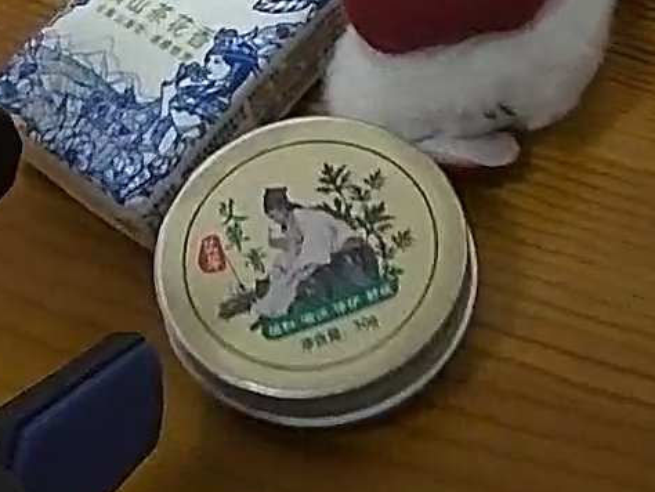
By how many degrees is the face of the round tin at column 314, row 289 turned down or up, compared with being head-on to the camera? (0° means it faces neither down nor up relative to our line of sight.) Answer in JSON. {"direction": "up", "degrees": 26}
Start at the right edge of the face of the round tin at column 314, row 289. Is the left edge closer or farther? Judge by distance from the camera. farther
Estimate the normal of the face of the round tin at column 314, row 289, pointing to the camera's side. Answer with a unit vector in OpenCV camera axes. x=-0.16, y=-0.48, z=-0.87
